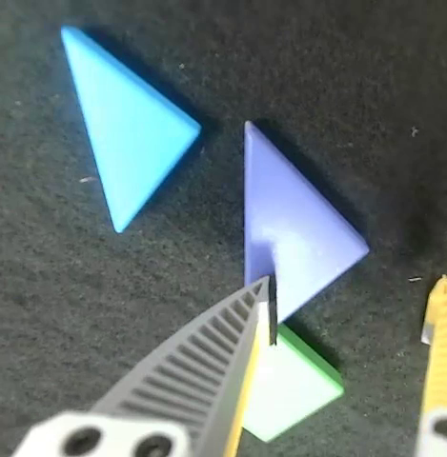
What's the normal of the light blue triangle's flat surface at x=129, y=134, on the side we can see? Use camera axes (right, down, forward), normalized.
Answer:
(-0.06, 0.42, -0.90)
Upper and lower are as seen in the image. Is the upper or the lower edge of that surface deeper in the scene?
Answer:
lower
